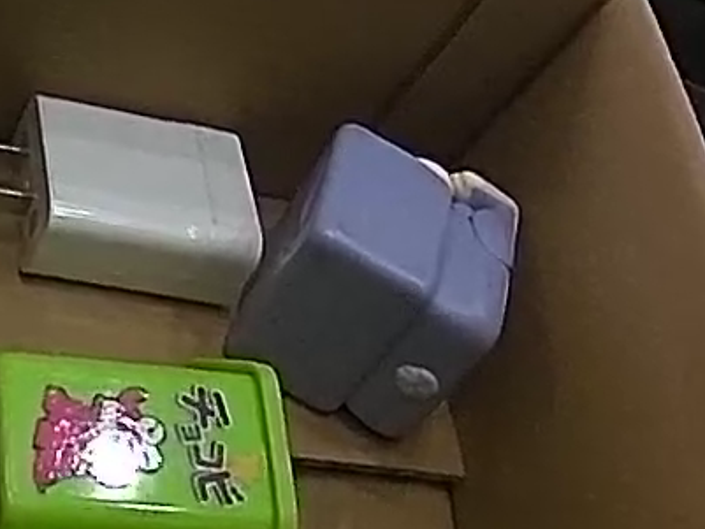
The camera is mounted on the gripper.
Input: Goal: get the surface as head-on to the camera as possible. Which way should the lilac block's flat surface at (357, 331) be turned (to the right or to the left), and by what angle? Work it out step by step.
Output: Normal (right, down, forward): (-0.14, 0.61, -0.78)
Result: turn it right by 11 deg
